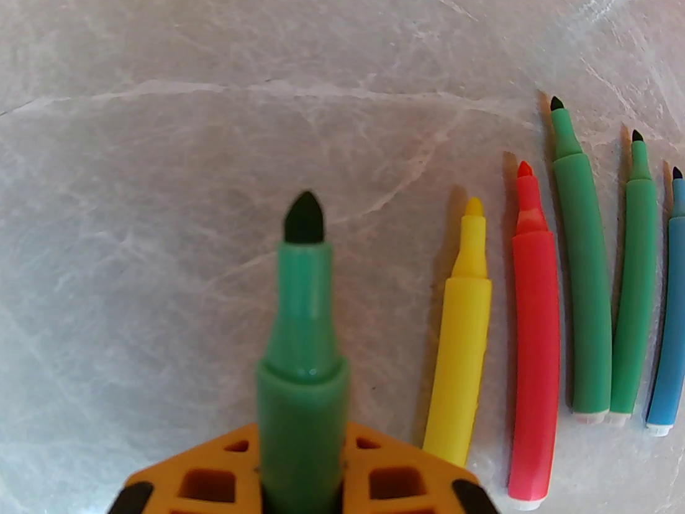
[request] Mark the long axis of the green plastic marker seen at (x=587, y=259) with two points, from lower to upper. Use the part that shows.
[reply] (x=587, y=424) and (x=554, y=97)
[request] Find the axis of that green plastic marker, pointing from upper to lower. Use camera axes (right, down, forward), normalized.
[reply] x=0.07, y=0.99, z=-0.11
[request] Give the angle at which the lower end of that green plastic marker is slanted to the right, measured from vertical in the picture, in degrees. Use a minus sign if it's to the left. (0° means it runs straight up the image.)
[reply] 6
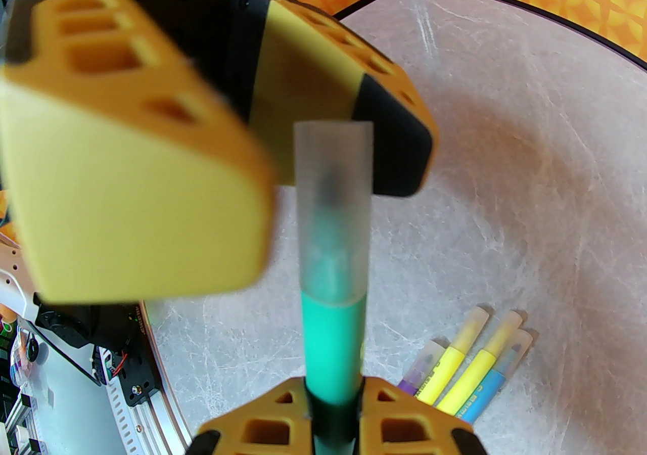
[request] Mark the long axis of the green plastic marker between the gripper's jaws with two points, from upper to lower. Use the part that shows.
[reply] (x=334, y=120) and (x=332, y=454)
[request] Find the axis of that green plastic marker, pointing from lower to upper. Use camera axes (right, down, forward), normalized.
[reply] x=-0.01, y=-0.95, z=-0.32
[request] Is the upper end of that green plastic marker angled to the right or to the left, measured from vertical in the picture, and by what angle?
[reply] 0°
